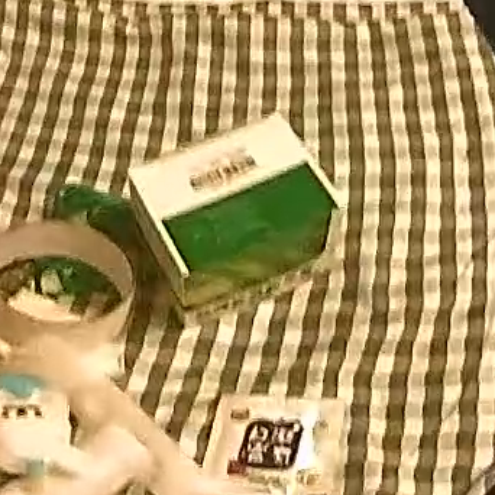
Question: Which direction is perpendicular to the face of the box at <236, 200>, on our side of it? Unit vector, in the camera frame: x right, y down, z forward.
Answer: x=0.12, y=-0.46, z=-0.88

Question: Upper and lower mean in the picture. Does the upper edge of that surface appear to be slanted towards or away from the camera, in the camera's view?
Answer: Away

